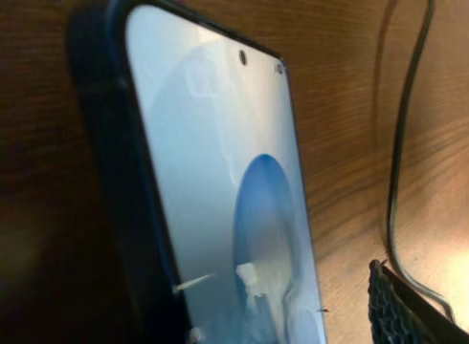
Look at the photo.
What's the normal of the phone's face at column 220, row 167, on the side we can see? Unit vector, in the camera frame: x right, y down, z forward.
(0.75, -0.04, -0.66)
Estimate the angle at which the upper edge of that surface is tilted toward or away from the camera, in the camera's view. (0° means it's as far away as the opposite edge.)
4 deg away from the camera
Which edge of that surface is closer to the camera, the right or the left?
the left edge
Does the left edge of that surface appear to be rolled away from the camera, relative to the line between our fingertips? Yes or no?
no
